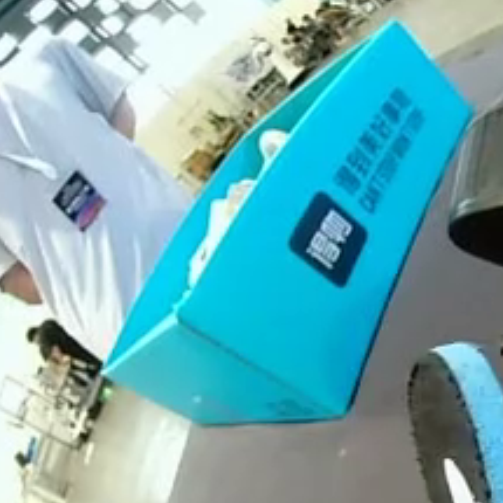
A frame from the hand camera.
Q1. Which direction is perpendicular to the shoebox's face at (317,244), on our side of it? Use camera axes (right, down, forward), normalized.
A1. x=0.44, y=-0.27, z=-0.86

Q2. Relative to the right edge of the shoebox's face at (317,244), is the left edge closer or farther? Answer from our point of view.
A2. closer

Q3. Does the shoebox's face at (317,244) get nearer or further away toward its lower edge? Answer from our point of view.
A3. nearer

